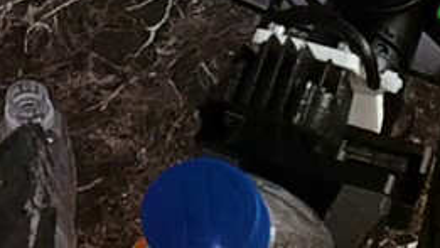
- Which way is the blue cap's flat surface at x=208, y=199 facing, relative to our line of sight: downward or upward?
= upward
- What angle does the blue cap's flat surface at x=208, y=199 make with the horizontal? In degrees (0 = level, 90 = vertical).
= 33°
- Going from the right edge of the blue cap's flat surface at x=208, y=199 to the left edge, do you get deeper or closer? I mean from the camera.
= deeper
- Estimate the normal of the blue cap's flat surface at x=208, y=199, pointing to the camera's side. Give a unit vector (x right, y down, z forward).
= (-0.26, -0.33, -0.91)
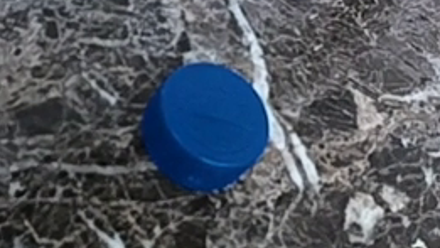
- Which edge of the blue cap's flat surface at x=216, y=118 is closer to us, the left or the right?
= the left edge
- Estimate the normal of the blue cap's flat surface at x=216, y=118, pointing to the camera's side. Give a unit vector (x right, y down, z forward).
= (0.39, -0.48, -0.78)
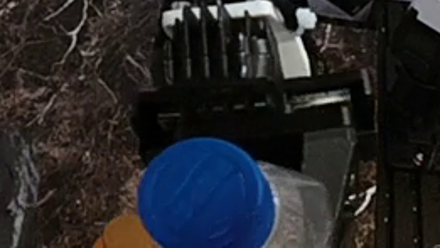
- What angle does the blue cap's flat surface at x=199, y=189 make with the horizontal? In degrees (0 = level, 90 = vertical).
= 36°
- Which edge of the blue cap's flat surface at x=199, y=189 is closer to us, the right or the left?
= the right edge
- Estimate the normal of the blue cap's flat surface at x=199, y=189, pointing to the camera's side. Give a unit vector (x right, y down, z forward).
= (-0.14, -0.10, -0.98)
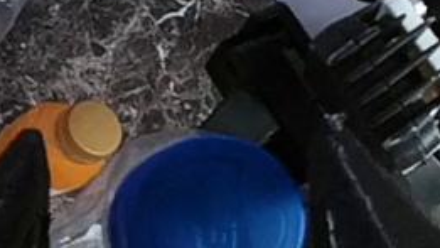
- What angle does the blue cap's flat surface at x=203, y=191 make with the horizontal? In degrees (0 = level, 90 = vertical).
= 30°
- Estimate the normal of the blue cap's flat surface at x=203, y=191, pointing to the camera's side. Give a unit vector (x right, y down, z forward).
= (0.21, -0.26, -0.94)
